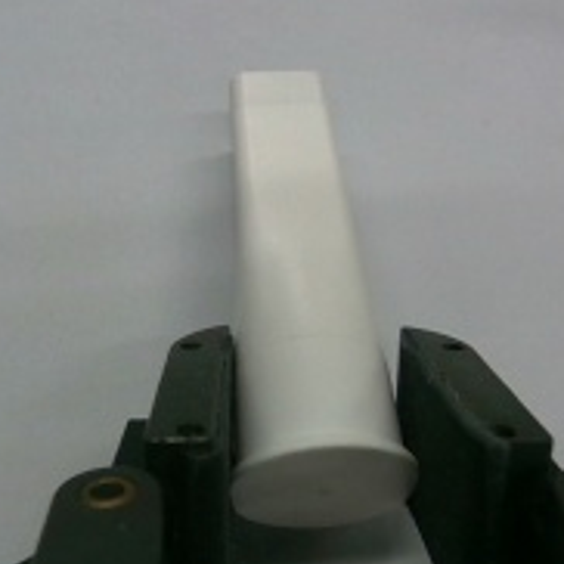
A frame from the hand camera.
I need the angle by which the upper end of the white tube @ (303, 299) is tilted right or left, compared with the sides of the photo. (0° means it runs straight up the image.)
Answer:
left by 6°
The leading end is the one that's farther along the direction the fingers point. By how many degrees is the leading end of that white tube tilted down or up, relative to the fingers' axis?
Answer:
up by 37°
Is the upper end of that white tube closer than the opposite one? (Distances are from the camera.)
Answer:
no
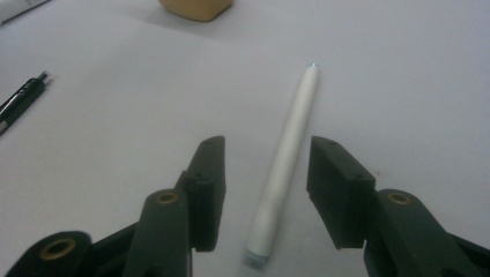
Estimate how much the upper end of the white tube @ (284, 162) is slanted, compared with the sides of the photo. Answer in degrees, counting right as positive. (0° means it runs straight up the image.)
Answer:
17
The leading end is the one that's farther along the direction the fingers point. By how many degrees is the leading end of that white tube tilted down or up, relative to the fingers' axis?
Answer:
up by 39°
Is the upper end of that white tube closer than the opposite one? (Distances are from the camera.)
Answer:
no
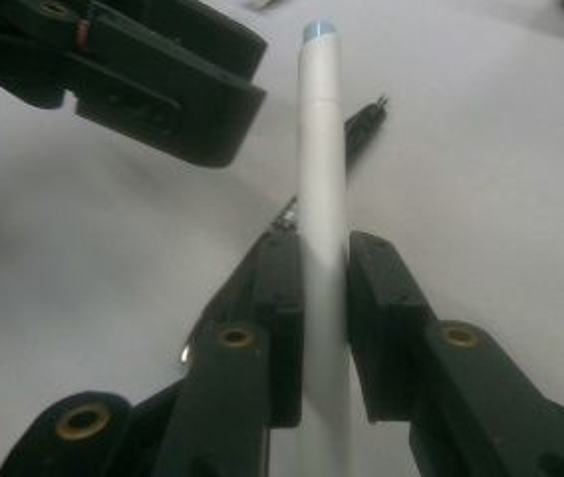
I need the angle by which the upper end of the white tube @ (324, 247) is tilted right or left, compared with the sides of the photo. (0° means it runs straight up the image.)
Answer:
left by 1°
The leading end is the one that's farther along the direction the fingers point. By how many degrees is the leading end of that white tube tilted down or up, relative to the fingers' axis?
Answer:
up by 59°
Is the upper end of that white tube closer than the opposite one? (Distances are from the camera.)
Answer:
no
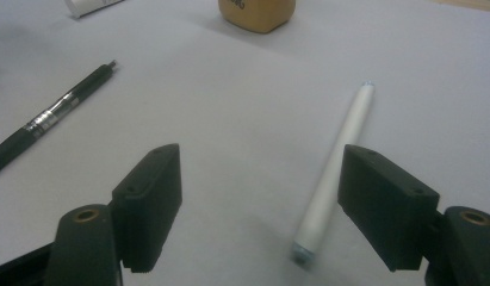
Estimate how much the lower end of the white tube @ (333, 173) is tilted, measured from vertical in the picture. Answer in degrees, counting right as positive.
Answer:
-21
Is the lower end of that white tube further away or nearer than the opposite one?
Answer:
nearer
